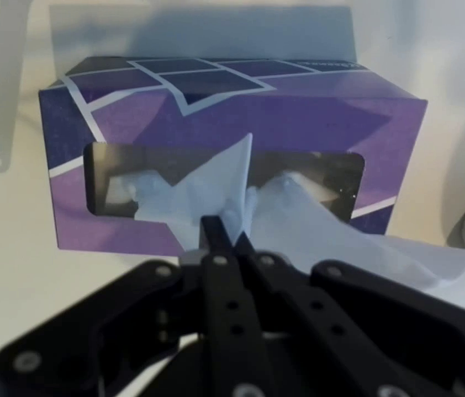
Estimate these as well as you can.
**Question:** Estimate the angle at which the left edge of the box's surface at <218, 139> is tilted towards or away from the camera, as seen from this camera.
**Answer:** Towards the camera by 3°

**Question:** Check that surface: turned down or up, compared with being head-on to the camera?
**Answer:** Down

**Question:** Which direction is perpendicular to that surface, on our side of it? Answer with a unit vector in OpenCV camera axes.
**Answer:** [0.08, 0.45, -0.89]

